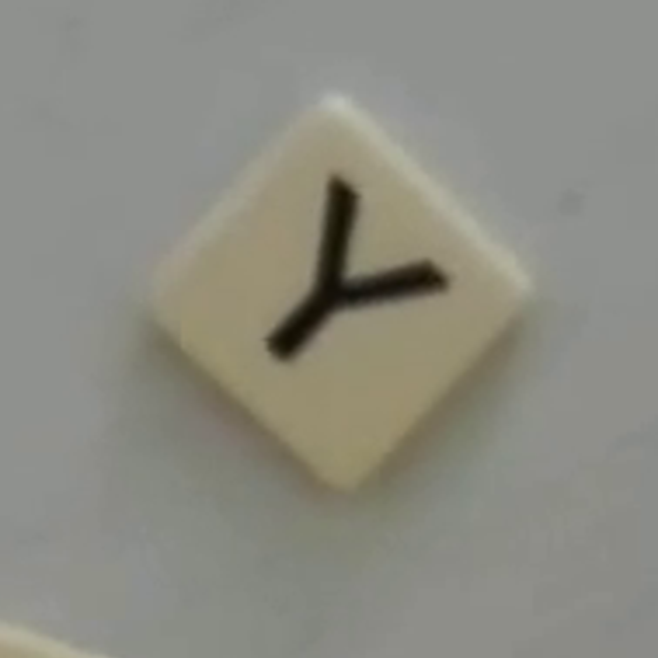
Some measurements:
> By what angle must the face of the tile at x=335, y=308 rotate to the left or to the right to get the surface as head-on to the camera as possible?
turn it to the right by 5 degrees
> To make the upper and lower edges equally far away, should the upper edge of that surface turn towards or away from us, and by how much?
0 degrees
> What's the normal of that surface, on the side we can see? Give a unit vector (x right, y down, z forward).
(-0.08, 0.00, -1.00)
